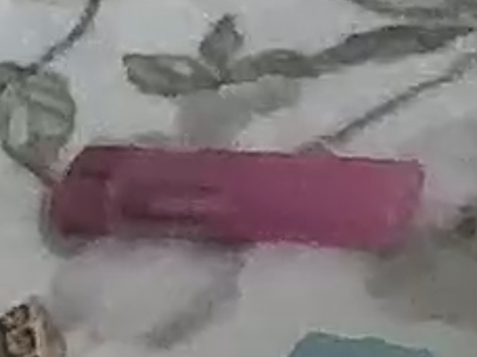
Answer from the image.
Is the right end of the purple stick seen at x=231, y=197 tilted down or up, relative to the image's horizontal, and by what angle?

Down by 2°.

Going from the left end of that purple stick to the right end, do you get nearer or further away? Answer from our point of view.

Nearer.

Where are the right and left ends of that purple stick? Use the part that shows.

x=422, y=207 and x=43, y=195

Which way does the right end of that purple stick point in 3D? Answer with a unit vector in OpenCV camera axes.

[0.92, 0.08, -0.37]

